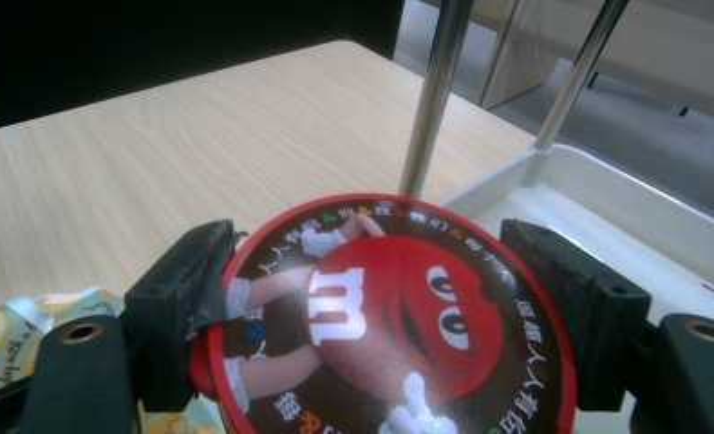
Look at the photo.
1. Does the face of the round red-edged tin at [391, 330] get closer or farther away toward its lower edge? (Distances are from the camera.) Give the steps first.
Normal (right, down, forward): x=0.13, y=-0.65, z=-0.75
Result: closer
